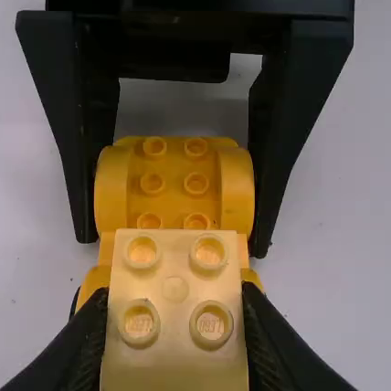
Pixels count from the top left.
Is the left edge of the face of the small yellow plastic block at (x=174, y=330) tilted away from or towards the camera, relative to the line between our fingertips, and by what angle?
2° away from the camera
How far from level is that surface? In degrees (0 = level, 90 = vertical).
6°
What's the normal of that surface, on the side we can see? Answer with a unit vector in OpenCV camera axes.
[0.02, -0.36, -0.93]
